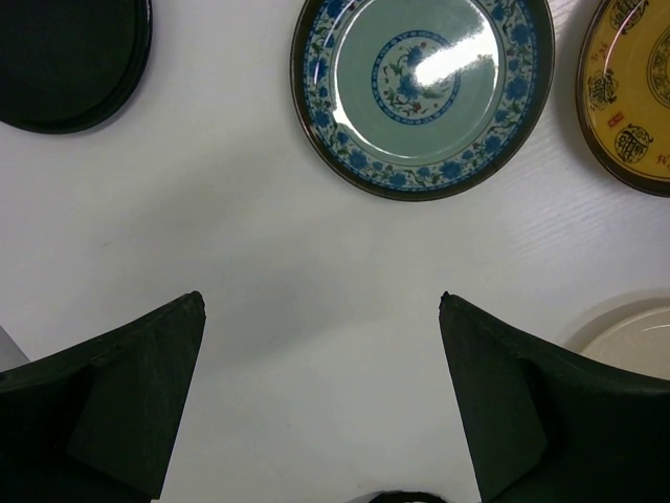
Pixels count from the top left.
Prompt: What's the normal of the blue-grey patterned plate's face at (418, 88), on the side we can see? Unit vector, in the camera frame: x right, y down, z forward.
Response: [-0.07, 0.32, -0.94]

